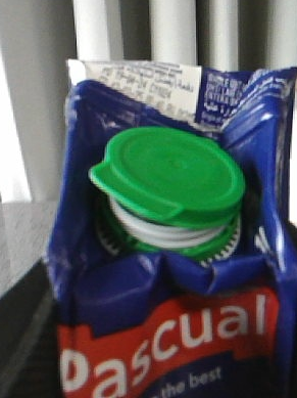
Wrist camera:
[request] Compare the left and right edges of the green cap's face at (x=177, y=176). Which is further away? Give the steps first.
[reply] Normal (right, down, forward): x=0.16, y=-0.75, z=-0.64
Result: The right edge.
